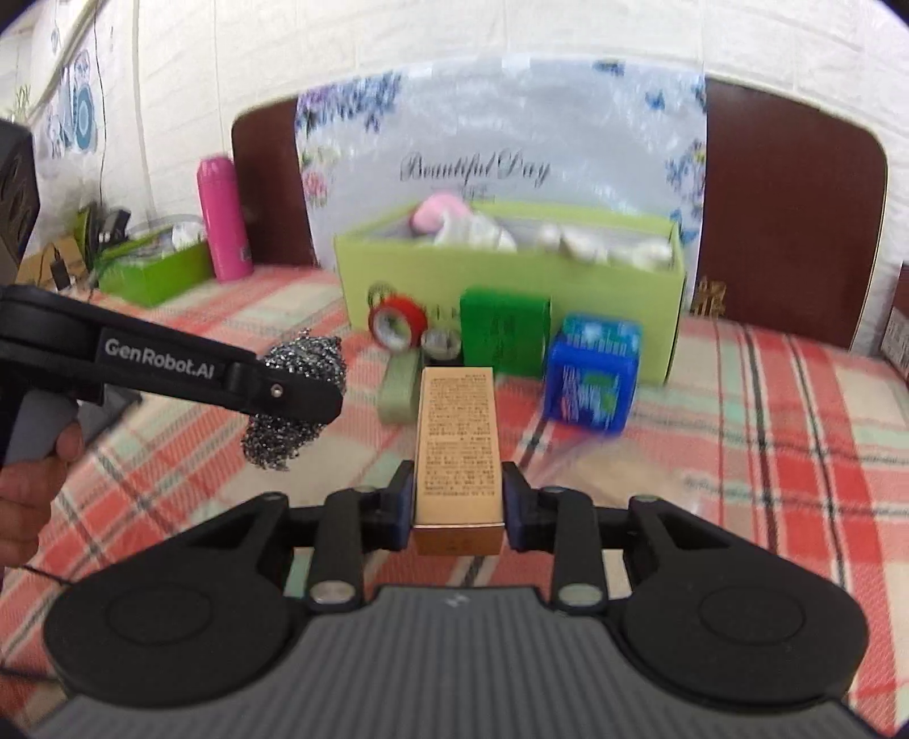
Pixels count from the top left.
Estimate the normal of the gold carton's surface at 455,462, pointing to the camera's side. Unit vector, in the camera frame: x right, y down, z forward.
x=-0.04, y=-0.73, z=-0.69
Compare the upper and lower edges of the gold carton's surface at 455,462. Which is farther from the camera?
Upper
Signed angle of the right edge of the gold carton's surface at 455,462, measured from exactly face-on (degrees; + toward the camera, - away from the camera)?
3
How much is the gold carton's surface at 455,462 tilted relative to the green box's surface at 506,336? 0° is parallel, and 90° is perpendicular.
81°
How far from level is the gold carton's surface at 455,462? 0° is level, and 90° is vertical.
10°
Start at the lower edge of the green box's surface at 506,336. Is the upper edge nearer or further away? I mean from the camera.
Nearer
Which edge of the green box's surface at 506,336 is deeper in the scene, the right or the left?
Left
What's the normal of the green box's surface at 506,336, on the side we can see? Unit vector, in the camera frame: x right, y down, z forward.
x=-0.40, y=0.52, z=-0.75
